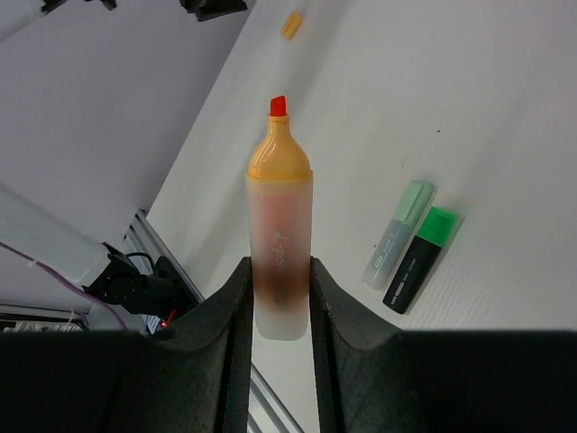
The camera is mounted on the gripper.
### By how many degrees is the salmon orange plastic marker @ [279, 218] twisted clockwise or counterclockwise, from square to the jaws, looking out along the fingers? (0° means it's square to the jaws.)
Counterclockwise by 1°.

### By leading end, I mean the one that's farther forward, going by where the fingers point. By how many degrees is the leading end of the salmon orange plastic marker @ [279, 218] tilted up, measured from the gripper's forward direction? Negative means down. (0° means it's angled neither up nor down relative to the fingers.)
64

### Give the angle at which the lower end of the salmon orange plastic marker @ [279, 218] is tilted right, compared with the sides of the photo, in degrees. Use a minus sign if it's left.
2

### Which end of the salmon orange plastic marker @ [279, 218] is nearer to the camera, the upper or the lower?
Upper.

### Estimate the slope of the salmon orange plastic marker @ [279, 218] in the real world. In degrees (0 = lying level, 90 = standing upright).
34°.

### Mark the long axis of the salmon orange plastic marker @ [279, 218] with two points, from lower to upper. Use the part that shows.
[283, 340] and [275, 97]

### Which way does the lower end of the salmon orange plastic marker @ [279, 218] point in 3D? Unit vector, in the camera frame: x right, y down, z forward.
[0.02, 0.92, 0.40]

